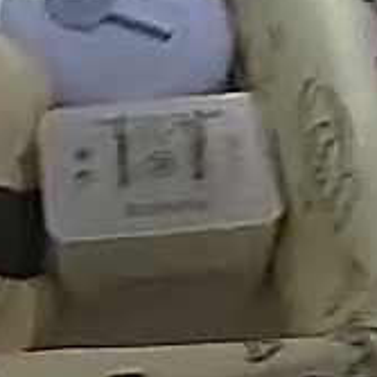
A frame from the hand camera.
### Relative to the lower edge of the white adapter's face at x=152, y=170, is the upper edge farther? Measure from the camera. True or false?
True.

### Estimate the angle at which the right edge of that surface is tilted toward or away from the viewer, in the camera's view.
Toward by 4°.

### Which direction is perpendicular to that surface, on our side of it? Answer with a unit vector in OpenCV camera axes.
[-0.04, -0.29, -0.96]

